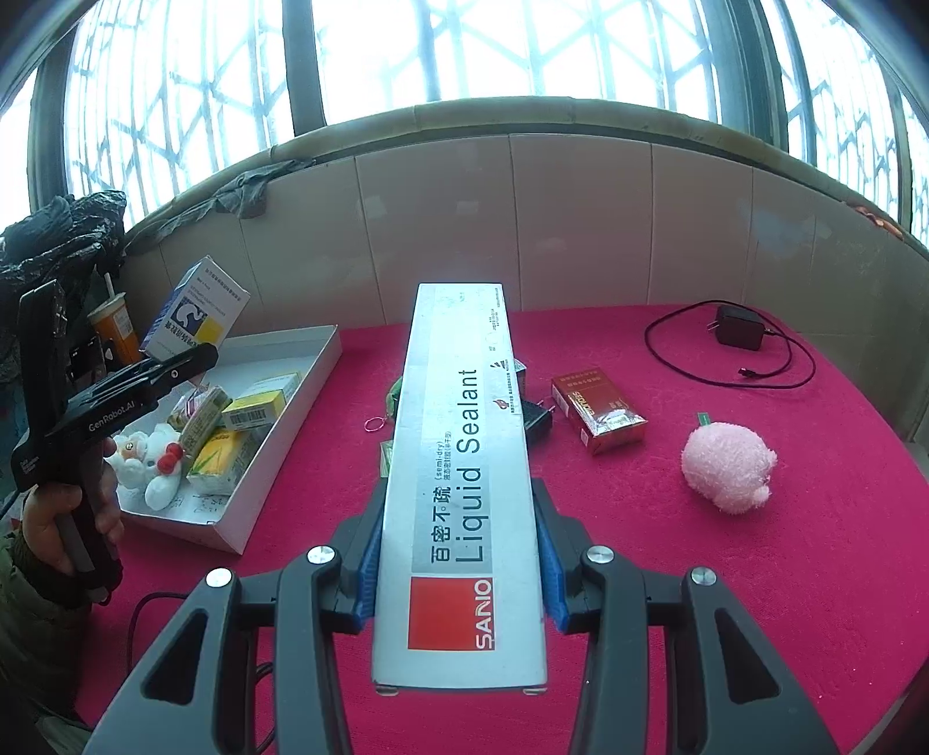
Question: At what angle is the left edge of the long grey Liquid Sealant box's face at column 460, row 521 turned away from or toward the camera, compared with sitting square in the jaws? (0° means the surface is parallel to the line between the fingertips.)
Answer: 1° away

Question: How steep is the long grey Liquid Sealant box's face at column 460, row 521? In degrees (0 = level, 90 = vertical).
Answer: 12°

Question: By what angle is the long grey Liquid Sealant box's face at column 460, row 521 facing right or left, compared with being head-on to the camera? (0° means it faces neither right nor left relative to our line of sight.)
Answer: 1° left

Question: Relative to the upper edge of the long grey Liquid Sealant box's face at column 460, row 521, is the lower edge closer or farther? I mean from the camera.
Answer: closer

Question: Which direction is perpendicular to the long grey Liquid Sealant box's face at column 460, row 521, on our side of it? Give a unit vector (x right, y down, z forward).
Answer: [0.00, -0.72, -0.69]

